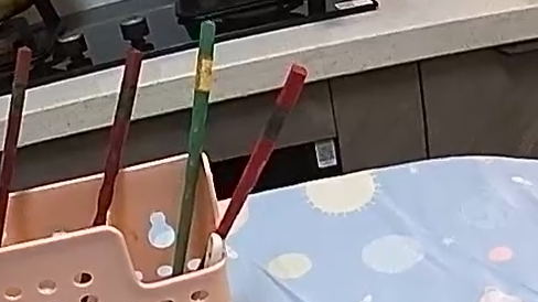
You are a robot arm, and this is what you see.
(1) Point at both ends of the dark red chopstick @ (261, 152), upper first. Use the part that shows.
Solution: (301, 65) and (218, 237)
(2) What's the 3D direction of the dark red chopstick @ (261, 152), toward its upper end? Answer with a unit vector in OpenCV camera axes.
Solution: (0.40, -0.78, -0.48)
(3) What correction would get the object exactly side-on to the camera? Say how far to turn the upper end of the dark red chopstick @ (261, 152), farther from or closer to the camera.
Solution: Turn it farther from the camera by 30 degrees.
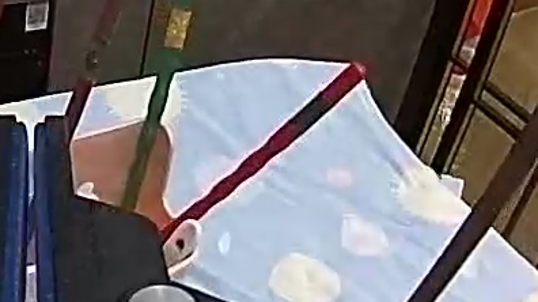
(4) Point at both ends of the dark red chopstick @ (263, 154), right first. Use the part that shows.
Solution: (363, 65) and (160, 238)
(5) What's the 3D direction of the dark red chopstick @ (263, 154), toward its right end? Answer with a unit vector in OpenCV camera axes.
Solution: (0.72, -0.61, -0.33)
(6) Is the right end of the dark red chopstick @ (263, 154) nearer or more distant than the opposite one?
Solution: Nearer.
